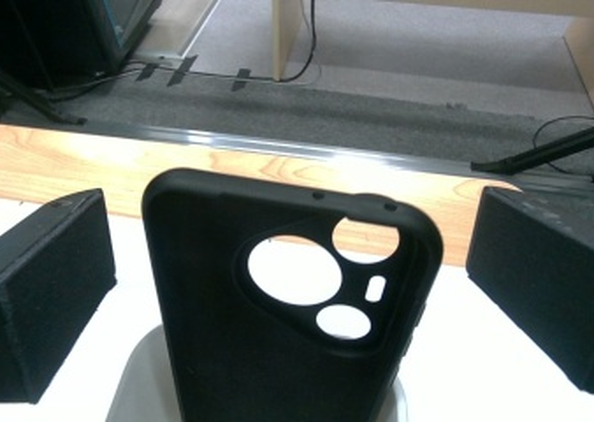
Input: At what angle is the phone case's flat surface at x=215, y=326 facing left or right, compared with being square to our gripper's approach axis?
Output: 9 deg left.
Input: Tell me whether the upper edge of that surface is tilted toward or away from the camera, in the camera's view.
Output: Toward the camera.
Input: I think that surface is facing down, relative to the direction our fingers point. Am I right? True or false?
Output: True.
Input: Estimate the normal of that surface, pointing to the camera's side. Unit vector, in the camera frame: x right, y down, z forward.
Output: (-0.07, 0.56, -0.83)
